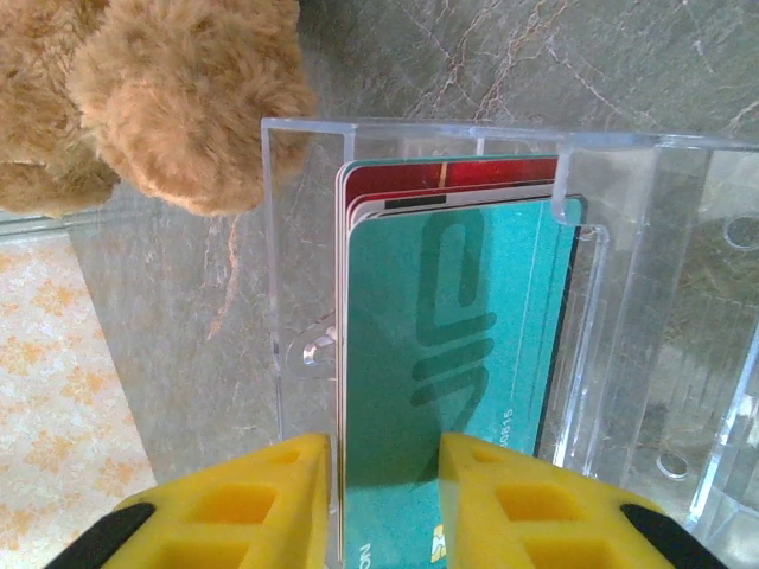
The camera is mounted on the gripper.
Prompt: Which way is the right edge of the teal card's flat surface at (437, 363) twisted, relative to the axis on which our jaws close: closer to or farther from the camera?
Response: Farther

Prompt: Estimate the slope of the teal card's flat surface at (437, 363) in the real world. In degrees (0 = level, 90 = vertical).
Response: 76°

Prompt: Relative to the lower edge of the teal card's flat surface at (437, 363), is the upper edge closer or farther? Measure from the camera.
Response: Closer

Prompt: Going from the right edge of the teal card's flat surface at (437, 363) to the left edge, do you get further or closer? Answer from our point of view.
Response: Closer

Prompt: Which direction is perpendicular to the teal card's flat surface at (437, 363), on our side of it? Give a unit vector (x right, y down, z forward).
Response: (0.51, 0.27, -0.82)

